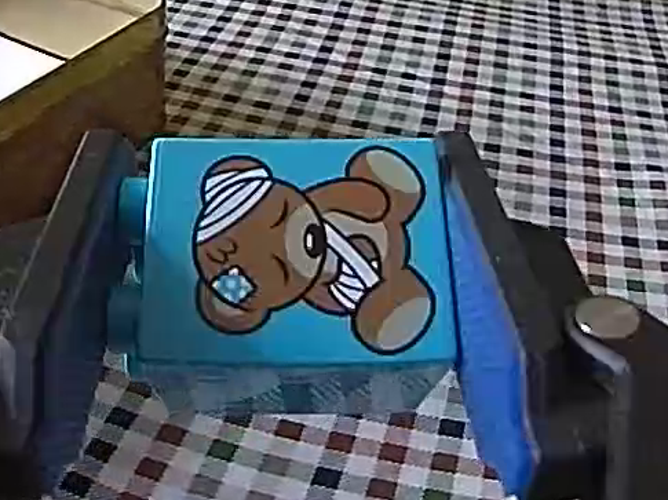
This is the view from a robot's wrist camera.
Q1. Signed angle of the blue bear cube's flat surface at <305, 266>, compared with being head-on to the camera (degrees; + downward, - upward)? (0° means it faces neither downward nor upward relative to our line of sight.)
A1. -20

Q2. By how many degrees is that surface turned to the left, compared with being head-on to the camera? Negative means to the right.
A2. -2

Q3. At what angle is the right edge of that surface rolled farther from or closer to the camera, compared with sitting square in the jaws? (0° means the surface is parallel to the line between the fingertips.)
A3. 0 degrees

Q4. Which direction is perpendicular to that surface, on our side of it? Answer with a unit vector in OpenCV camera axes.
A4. x=0.06, y=-0.36, z=-0.93

